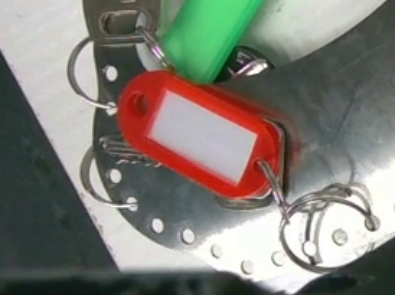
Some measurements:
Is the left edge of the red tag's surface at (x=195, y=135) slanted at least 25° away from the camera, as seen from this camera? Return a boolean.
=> true
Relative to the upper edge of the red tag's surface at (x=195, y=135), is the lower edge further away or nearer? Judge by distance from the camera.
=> further away
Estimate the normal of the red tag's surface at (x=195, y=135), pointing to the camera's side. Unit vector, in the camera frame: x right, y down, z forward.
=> x=-0.62, y=0.16, z=-0.77
